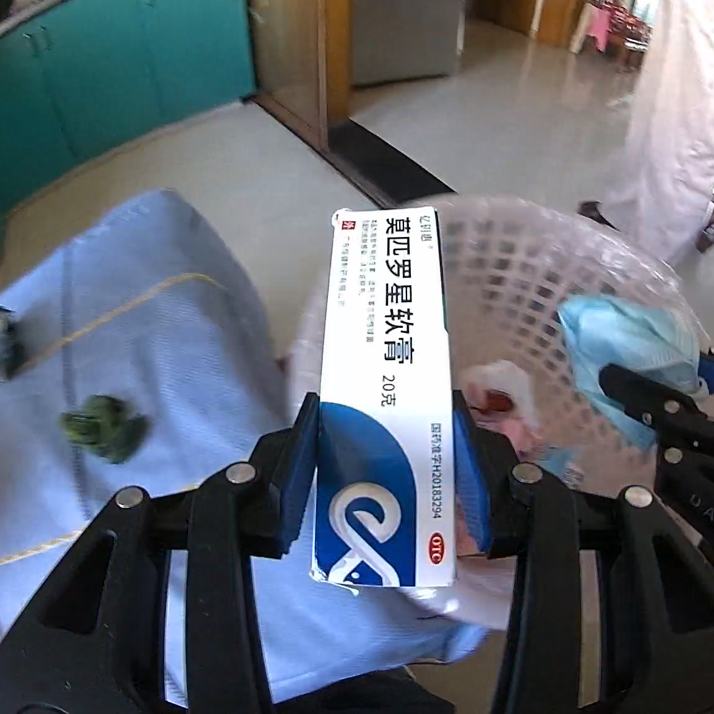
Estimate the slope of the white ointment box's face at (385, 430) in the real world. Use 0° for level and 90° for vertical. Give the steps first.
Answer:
Normal (right, down, forward): (-0.15, -0.33, -0.93)
Up: (0.00, -0.49, -0.87)
Result: 13 degrees
